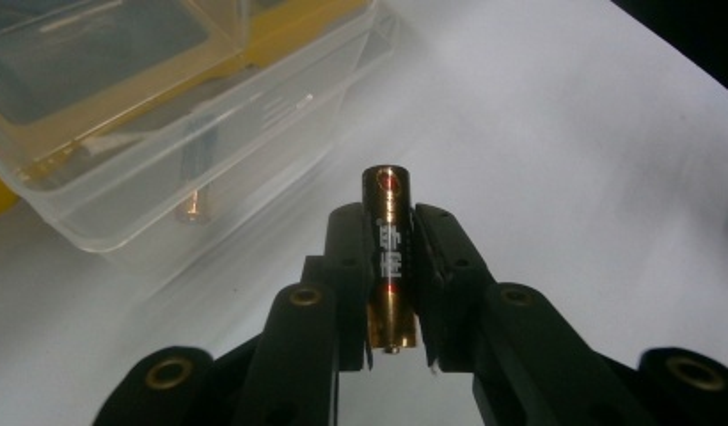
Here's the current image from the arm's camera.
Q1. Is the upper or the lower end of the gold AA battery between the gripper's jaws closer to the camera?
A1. lower

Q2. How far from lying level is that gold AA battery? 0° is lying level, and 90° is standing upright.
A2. 9°

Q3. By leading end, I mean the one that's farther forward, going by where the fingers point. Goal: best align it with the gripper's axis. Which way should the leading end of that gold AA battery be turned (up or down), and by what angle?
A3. turn it down by 58°

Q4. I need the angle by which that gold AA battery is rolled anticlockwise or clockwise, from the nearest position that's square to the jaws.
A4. 0°

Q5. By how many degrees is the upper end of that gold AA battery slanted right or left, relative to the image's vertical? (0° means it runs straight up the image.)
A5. left by 2°

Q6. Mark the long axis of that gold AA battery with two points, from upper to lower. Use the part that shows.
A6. [388, 165] and [393, 352]

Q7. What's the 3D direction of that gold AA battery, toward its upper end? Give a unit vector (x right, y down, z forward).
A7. [-0.01, -0.97, 0.24]

